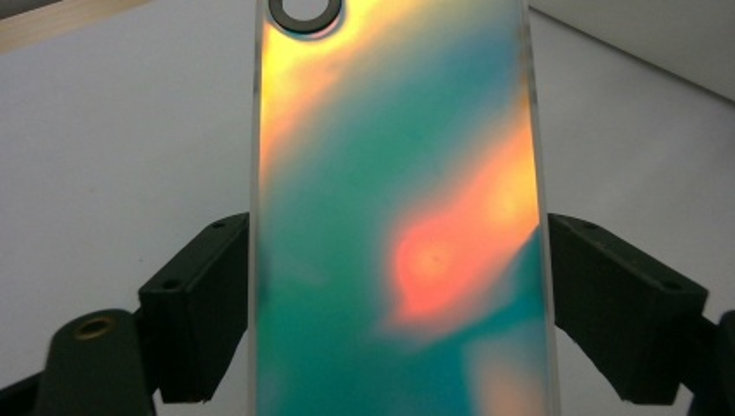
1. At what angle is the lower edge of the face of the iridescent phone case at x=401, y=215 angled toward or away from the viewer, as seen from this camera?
toward by 7°
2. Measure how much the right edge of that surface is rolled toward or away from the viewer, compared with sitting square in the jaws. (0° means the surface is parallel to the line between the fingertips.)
away by 2°
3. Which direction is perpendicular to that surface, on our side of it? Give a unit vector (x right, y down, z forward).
x=0.04, y=-0.14, z=-0.99
